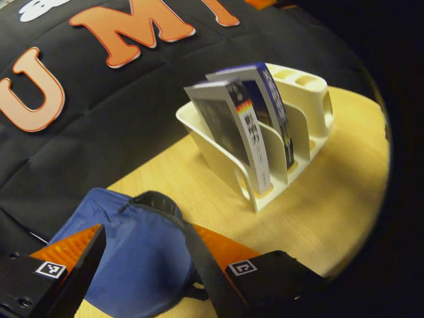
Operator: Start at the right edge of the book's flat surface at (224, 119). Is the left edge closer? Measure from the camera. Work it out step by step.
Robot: Normal (right, down, forward): [-0.82, 0.52, -0.23]
Result: nope
